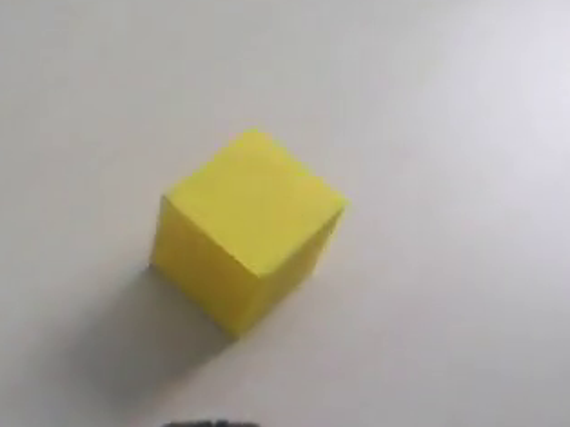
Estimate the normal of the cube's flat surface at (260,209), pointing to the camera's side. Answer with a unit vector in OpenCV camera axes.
(0.19, -0.55, -0.82)
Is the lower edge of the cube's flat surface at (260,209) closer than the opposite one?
yes
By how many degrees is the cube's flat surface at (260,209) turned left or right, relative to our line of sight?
11° right
